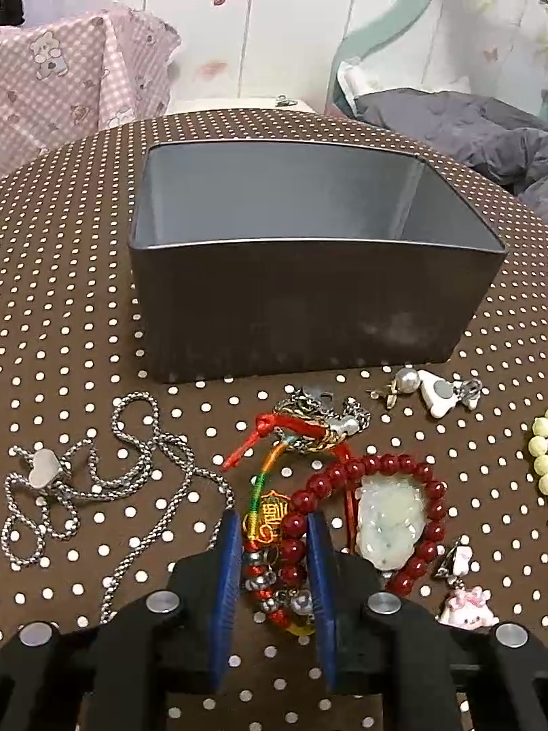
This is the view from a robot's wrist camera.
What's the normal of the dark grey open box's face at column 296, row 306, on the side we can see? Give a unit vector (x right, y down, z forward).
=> (0.18, 0.77, -0.61)
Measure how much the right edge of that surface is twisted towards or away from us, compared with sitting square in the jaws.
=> 10 degrees away
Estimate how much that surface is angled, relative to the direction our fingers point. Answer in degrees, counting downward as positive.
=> 43
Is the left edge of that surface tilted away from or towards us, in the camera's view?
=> towards
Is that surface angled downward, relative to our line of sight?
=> yes
